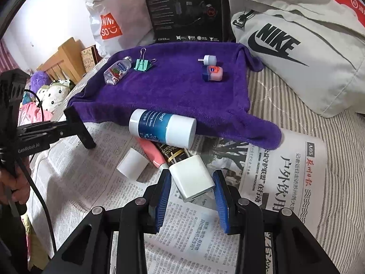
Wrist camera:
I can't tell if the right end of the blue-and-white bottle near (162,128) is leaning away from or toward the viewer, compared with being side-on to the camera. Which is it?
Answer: toward
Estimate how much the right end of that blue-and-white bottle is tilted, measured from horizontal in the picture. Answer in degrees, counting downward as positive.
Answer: 12
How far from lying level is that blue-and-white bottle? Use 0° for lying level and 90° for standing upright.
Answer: 6 deg
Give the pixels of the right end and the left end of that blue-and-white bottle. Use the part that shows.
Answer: (195,135) and (129,121)
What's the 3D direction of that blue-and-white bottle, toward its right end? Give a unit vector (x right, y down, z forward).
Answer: (0.95, 0.21, -0.22)
